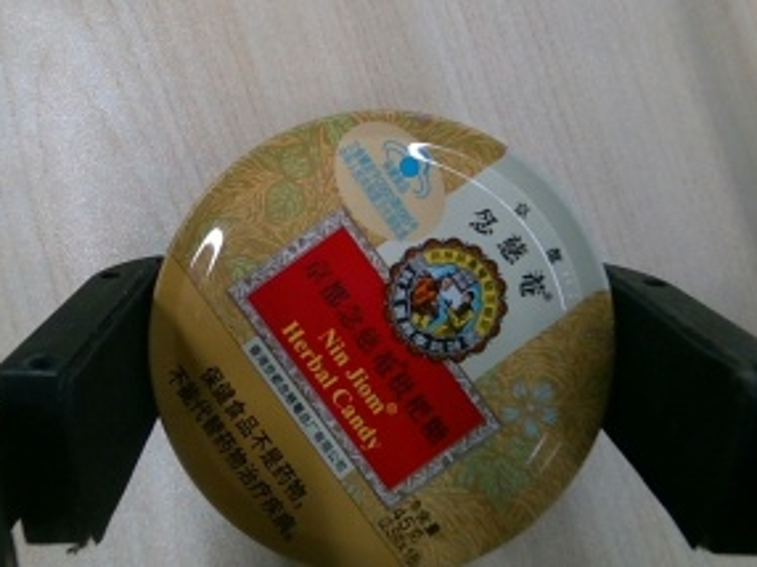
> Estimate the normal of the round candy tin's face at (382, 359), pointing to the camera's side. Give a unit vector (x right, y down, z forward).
(0.12, 0.07, -0.99)
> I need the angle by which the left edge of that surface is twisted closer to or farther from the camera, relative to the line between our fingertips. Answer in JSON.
{"direction": "none", "degrees": 0}
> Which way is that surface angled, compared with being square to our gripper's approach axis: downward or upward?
Up
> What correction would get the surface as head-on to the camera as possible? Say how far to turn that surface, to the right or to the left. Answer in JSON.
{"turn": "left", "degrees": 7}
